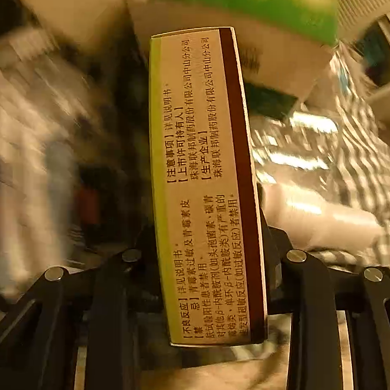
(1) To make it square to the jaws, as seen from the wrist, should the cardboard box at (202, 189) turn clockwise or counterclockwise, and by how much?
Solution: Turn it clockwise by 7 degrees
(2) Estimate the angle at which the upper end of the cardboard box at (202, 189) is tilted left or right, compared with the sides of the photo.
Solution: Left by 6 degrees
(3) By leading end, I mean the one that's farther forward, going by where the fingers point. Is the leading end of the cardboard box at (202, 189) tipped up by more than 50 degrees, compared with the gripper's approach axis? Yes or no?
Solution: Yes
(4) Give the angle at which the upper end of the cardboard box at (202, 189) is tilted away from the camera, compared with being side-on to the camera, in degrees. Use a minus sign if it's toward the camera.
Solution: 5
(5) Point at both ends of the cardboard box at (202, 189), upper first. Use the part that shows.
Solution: (188, 29) and (220, 347)
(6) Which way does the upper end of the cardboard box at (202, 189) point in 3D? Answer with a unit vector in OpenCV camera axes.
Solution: (-0.10, -0.99, 0.04)
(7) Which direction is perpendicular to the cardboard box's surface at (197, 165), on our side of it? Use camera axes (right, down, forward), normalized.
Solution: (-0.14, -0.02, -0.99)
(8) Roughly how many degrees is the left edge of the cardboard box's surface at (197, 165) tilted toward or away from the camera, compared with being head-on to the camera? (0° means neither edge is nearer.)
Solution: Away by 8 degrees
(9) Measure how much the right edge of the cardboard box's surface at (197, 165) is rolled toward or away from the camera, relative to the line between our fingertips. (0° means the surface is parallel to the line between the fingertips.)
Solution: Toward by 5 degrees
